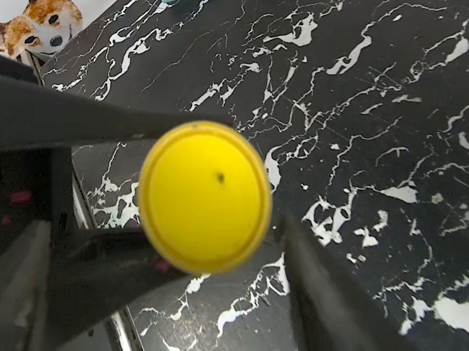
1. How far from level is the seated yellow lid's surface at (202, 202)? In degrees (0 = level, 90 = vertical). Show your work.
Normal (right, down, forward): (0.00, 0.18, -0.98)
Up: (-0.27, -0.20, -0.94)
Result: 27 deg
